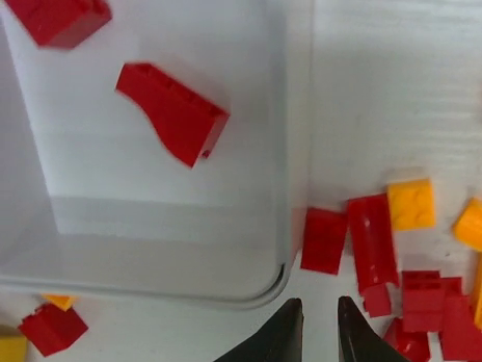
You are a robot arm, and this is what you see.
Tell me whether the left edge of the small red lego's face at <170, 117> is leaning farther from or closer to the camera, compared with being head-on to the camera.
farther
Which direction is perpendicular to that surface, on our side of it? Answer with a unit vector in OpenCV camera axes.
[-0.24, 0.18, -0.95]
